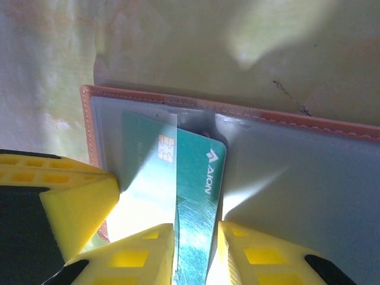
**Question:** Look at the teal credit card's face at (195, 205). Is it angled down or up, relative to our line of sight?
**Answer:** Down.

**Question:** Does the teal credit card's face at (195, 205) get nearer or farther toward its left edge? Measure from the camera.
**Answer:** Farther.

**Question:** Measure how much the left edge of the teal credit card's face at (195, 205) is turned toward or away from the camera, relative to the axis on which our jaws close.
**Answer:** Away by 30°.

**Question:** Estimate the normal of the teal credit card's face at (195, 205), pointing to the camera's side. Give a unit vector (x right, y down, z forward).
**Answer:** [-0.51, 0.31, -0.80]

